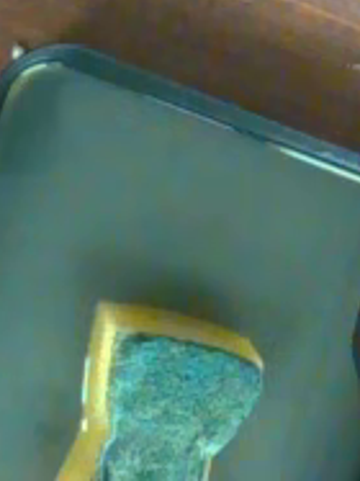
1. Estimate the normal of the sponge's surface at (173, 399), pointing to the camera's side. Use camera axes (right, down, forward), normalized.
(0.27, 0.26, -0.93)
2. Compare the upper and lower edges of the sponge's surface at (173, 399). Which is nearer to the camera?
Upper
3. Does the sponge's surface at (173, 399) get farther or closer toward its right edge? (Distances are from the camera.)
Farther
